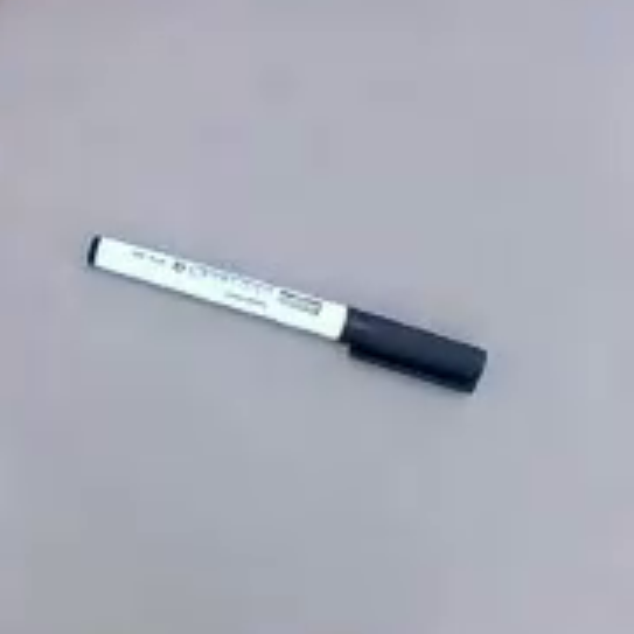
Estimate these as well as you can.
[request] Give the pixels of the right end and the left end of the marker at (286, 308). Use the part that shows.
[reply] (483, 372) and (89, 246)
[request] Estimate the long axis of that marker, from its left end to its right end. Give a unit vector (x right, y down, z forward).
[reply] [0.95, 0.30, 0.06]
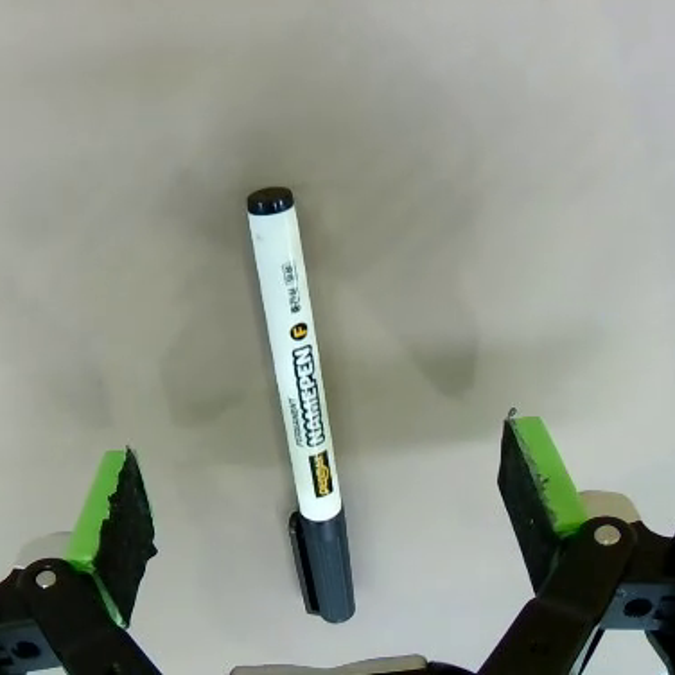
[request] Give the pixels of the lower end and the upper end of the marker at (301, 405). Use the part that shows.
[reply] (335, 622) and (268, 187)
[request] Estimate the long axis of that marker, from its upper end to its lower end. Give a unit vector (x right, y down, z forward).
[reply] [0.10, 0.87, 0.48]
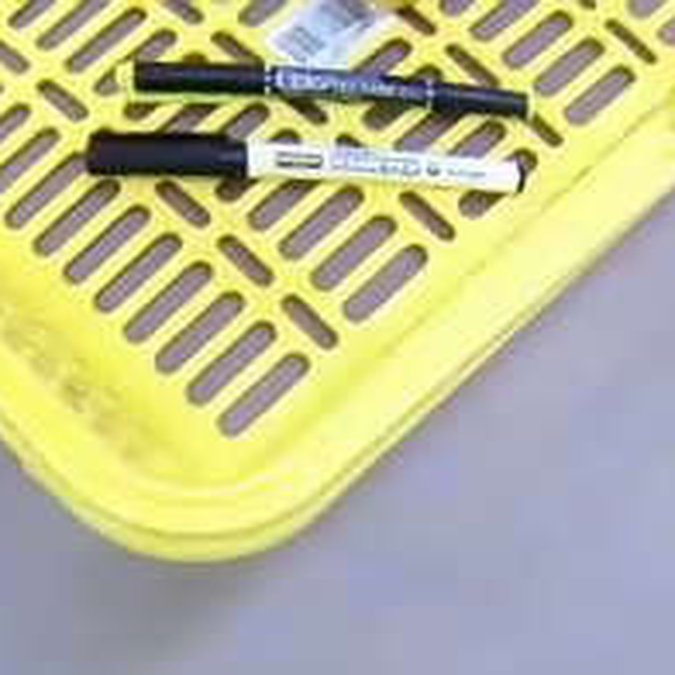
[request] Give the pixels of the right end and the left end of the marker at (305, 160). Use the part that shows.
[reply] (522, 179) and (87, 155)
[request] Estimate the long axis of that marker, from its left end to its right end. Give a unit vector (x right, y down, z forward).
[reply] [0.99, 0.04, 0.13]
